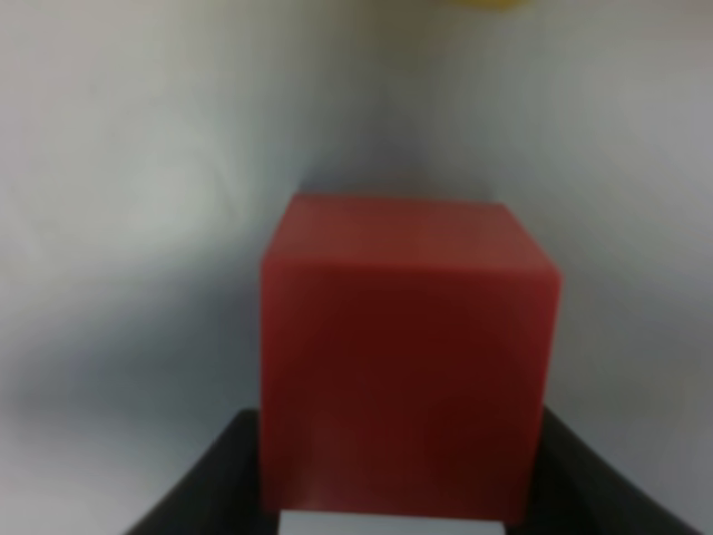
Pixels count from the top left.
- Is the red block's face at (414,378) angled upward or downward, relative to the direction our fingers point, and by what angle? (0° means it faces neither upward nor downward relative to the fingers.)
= 5 deg up
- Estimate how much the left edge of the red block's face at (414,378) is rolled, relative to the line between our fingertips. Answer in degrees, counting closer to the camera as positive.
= -2
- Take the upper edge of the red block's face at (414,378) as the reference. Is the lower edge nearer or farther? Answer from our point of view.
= Farther
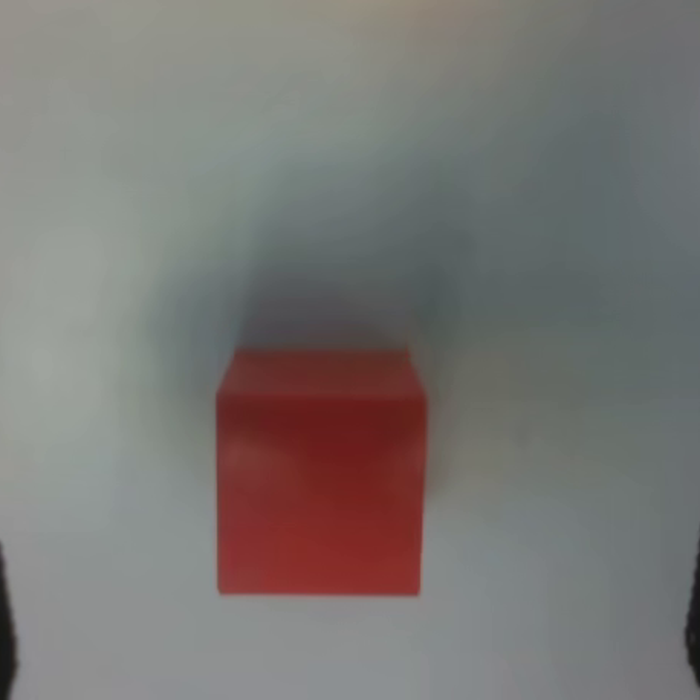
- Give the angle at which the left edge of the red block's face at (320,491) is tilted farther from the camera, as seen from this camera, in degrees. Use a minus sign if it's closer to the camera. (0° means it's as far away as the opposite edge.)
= 0
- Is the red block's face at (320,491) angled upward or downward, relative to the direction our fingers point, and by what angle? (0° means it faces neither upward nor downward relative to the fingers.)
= 13 deg up
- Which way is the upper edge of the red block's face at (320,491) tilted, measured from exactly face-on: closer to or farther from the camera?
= Closer
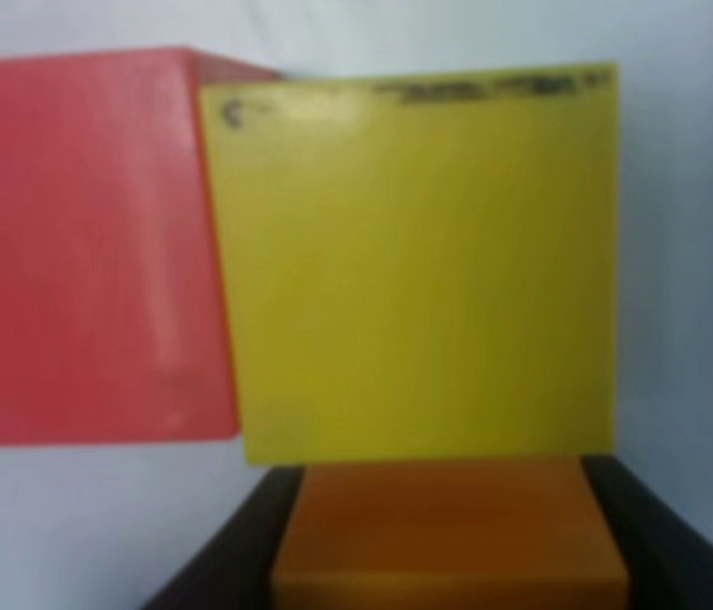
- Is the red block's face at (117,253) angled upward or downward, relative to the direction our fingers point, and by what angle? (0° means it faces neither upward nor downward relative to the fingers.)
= 11 deg up
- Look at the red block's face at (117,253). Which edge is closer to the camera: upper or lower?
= Upper
